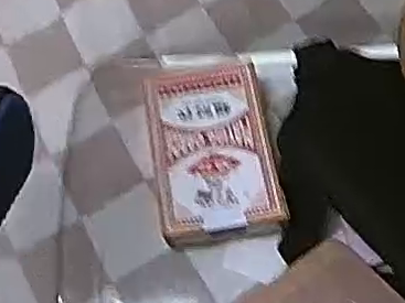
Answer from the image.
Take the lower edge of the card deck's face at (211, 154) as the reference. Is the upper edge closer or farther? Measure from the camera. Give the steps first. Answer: Normal (right, down, forward): x=-0.10, y=-0.37, z=-0.92
Result: Farther
